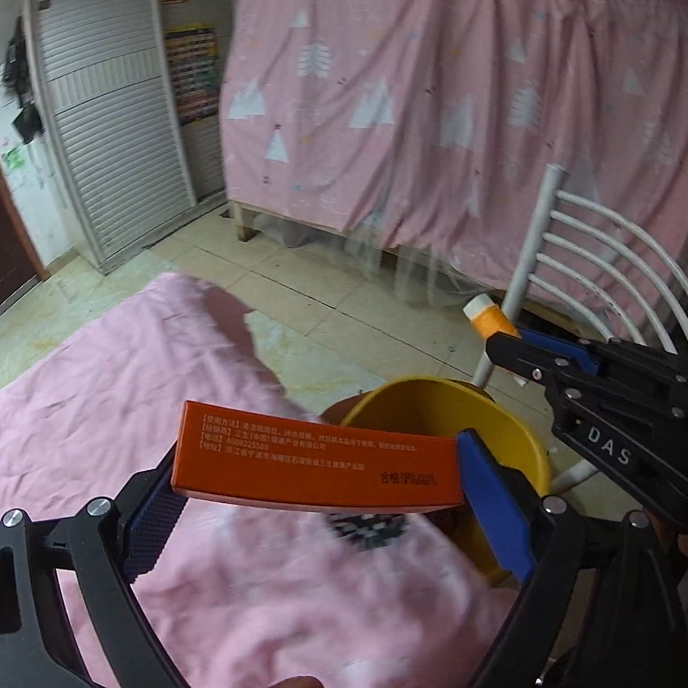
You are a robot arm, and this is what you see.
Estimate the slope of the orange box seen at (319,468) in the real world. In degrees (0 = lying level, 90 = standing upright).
23 degrees
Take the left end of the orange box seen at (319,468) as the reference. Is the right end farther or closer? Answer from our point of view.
farther
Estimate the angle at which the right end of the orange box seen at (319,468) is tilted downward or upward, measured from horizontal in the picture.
down by 7 degrees
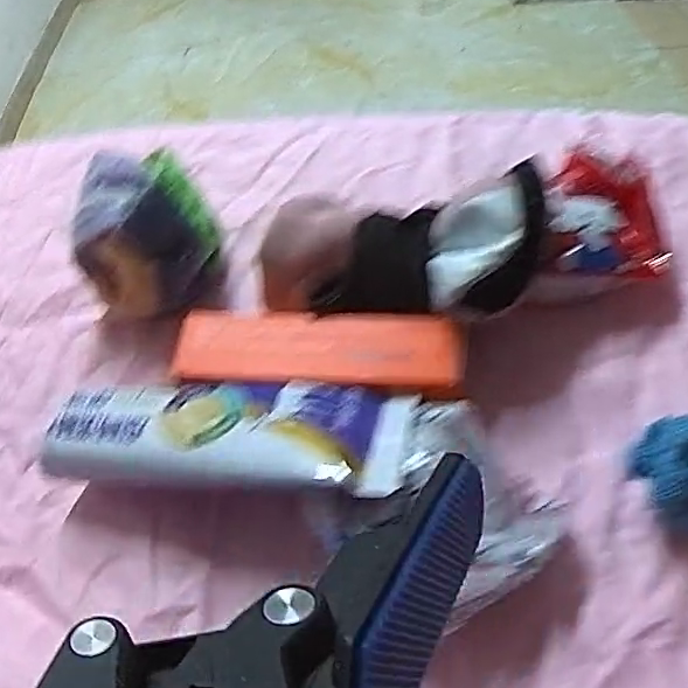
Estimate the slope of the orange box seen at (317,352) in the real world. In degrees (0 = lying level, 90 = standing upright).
0 degrees
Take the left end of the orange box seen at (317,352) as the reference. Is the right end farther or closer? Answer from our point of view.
closer
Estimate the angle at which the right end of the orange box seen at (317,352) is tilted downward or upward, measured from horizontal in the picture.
down by 2 degrees
